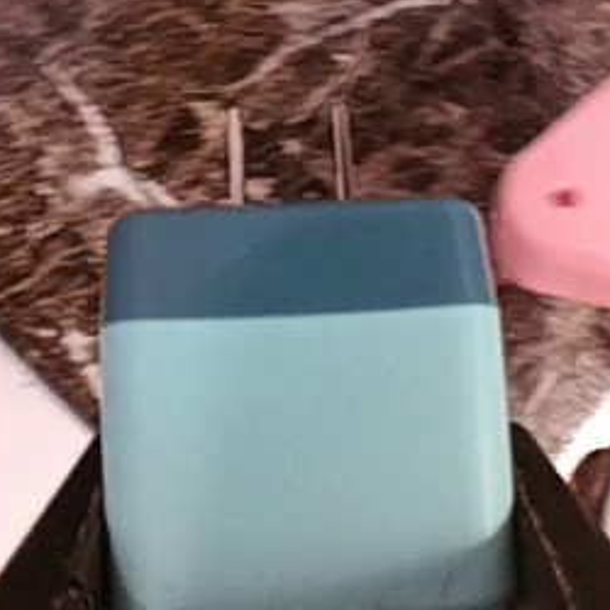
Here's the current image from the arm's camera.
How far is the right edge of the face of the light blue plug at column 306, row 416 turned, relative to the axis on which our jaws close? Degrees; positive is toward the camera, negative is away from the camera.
-2
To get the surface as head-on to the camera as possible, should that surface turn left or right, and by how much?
Turn it 1° left
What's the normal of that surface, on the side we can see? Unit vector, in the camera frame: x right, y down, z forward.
x=0.02, y=-0.18, z=-0.98
